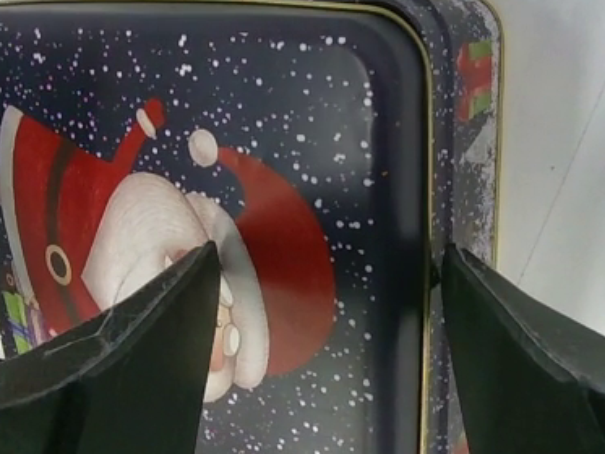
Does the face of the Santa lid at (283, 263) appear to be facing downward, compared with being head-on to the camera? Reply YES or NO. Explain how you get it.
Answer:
Normal (right, down, forward): [-0.59, 0.32, -0.74]
Result: YES
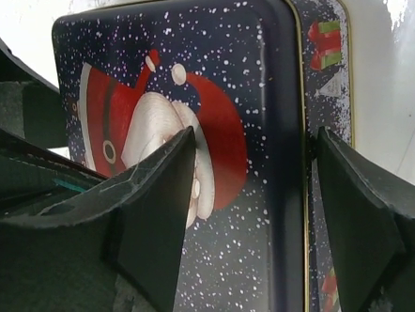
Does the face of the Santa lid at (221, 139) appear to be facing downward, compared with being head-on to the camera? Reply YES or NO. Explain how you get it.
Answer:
Normal (right, down, forward): [-0.72, 0.29, -0.63]
Result: YES
